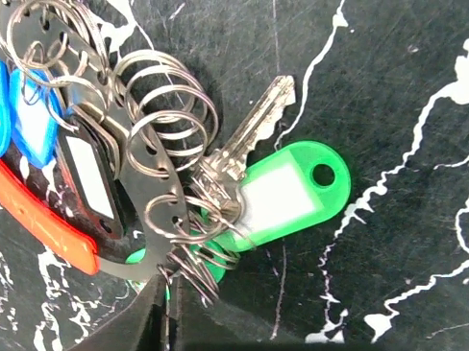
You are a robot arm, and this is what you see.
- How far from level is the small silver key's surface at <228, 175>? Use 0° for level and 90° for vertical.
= 13 deg
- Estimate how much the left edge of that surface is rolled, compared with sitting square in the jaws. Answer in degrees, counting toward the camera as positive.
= -25
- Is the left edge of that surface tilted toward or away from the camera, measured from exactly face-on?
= Away from the camera
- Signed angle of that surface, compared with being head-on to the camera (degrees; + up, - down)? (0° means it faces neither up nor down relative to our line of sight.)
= -13
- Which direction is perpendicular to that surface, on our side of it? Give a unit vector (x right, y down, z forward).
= [-0.31, 0.22, -0.92]
